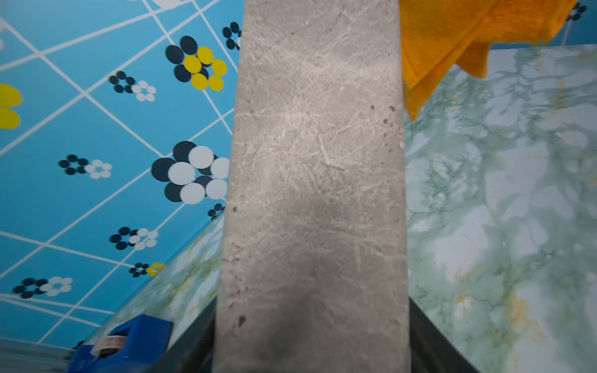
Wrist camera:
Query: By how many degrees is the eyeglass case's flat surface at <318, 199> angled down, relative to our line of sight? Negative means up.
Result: -3
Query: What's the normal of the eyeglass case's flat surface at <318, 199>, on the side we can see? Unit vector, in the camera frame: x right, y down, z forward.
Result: (-0.05, -0.11, -0.99)
